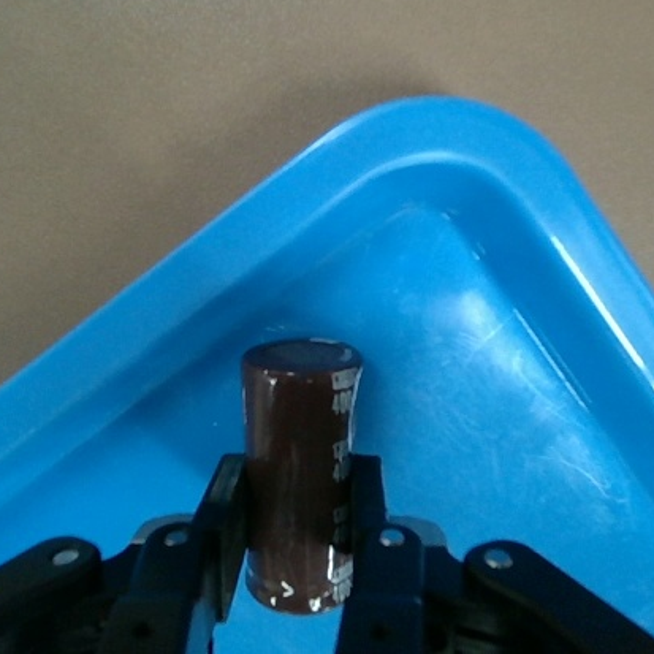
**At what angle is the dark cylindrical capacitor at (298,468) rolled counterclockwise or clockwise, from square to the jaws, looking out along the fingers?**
3° CW.

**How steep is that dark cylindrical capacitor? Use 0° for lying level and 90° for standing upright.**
0°.

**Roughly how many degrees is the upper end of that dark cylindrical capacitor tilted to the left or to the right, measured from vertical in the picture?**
1° right.

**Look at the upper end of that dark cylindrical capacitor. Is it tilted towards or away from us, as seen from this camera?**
Towards.

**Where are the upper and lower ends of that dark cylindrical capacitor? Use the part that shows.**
(301,339) and (295,613)

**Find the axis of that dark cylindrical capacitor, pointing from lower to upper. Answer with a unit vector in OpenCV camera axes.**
[0.03, -0.97, -0.23]

